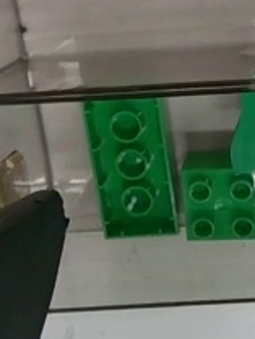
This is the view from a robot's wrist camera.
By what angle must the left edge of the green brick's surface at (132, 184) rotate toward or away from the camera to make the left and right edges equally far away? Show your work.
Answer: Normal (right, down, forward): [-0.24, 0.33, -0.91]
Result: Turn it 14 deg toward the camera.
